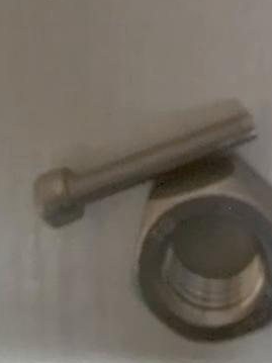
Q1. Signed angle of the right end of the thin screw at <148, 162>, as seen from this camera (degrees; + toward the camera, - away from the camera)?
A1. 14

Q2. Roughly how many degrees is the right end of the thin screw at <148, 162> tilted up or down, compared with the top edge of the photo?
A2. up by 21 degrees

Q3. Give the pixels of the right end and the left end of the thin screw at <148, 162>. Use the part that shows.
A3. <254, 121> and <36, 206>

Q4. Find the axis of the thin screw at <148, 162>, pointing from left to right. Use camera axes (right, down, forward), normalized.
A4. x=0.91, y=-0.32, z=-0.25

